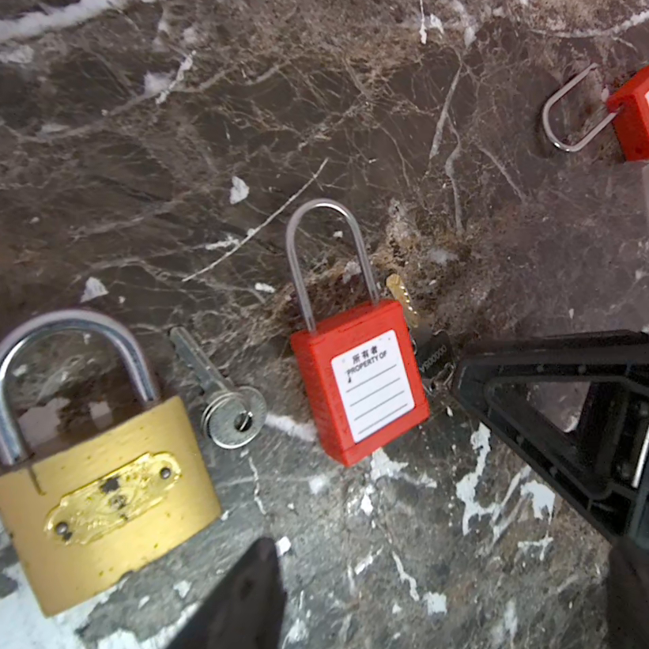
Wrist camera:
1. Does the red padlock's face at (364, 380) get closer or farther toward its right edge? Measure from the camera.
farther
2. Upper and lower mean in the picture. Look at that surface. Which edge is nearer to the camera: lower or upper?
upper
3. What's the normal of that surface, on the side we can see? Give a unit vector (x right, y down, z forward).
x=0.41, y=0.08, z=-0.91
